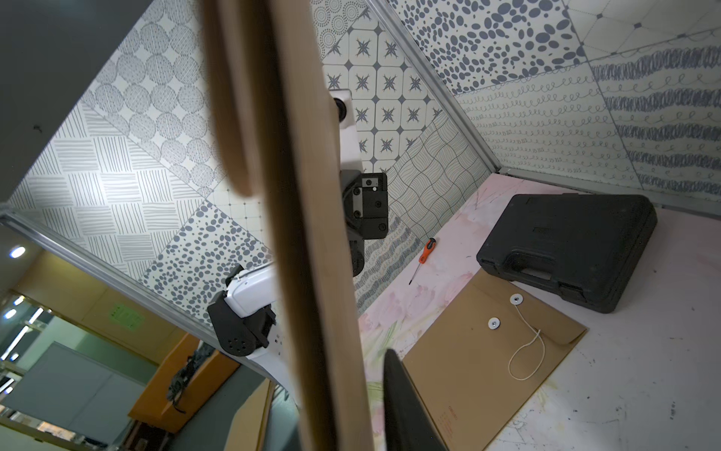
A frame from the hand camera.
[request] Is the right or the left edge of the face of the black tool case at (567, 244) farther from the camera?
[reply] the left edge
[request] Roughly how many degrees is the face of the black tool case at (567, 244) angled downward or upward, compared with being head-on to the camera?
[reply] upward by 38°
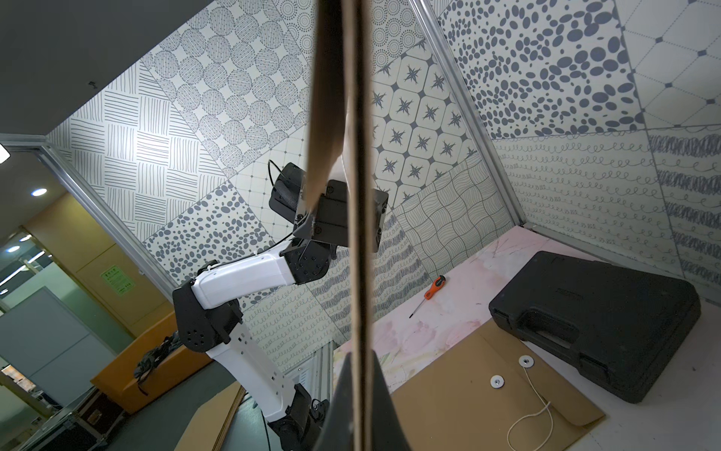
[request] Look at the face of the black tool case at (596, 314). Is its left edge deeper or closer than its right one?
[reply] deeper
